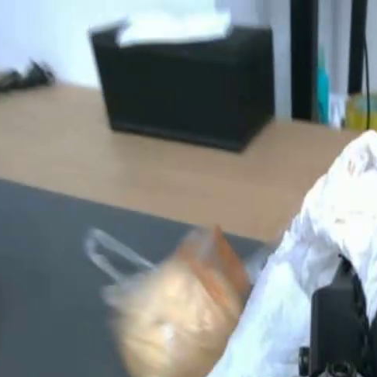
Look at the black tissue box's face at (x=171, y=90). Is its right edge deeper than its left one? Nope.
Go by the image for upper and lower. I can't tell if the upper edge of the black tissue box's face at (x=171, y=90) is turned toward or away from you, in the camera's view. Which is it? Toward.
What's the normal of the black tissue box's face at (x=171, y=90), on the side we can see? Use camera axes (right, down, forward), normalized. [-0.52, 0.46, -0.72]
